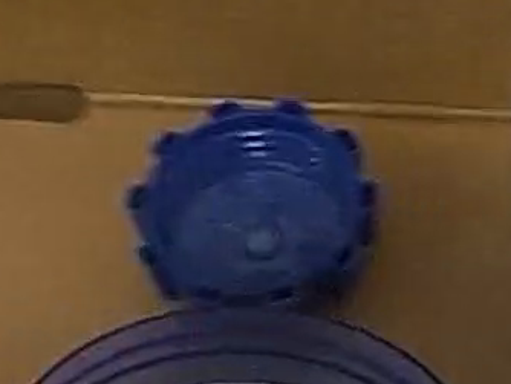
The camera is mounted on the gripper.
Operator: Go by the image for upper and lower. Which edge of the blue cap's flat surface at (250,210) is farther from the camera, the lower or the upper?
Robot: The upper edge
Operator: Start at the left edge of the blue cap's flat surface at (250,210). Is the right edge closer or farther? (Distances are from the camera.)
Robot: Closer
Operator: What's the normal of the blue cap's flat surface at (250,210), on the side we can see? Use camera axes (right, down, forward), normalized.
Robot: (-0.13, -0.45, -0.89)
